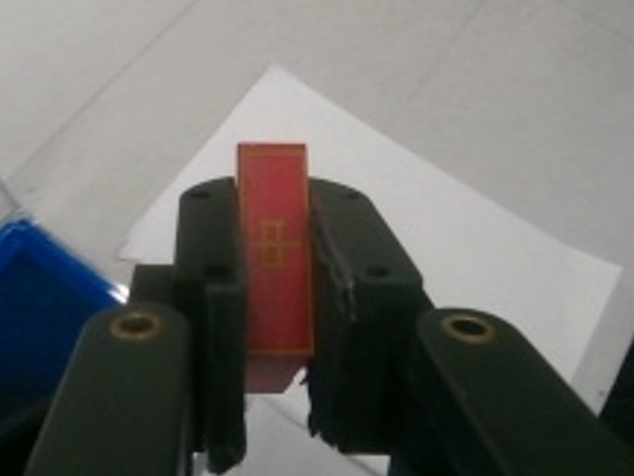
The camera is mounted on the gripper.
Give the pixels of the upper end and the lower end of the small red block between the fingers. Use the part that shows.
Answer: (265, 140) and (288, 391)
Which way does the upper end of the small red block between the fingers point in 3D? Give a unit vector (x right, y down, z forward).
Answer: (-0.11, -0.93, 0.34)
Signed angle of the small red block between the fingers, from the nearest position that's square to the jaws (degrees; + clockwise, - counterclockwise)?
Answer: -4
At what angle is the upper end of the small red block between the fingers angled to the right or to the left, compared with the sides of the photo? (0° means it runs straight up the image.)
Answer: 5 deg to the left.
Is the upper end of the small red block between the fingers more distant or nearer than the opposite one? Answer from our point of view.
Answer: More distant.
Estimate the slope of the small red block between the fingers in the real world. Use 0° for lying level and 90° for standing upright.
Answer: 7 deg.
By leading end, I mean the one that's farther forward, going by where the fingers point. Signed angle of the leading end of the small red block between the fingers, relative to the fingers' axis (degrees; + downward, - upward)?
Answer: -57
